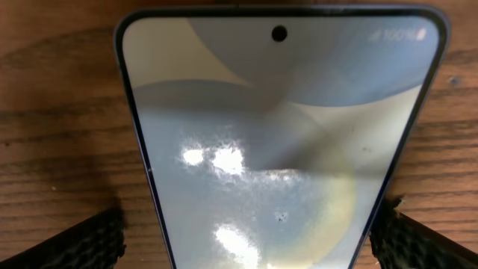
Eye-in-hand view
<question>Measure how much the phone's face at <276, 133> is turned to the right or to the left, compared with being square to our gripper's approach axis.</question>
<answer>0 degrees</answer>
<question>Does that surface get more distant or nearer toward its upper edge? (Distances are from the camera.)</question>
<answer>nearer</answer>
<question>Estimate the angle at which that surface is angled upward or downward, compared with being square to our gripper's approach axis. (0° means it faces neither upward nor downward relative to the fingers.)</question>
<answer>down by 3 degrees</answer>
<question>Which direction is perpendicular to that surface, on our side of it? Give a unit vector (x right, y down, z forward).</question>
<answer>[-0.01, 0.49, -0.87]</answer>
